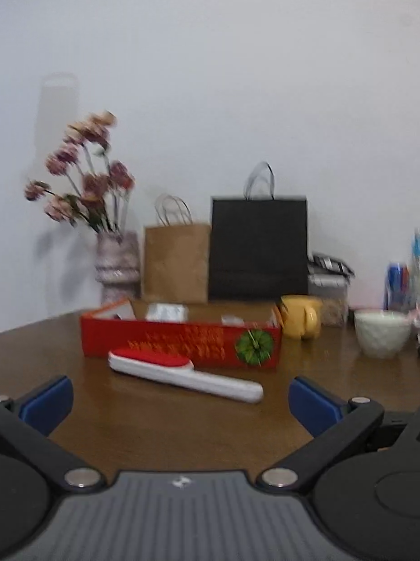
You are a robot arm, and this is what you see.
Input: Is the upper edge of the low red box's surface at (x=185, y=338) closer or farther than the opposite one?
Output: Closer
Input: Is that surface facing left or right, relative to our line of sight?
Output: Left
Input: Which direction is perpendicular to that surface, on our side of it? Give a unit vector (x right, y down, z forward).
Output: [-0.14, 0.11, -0.98]
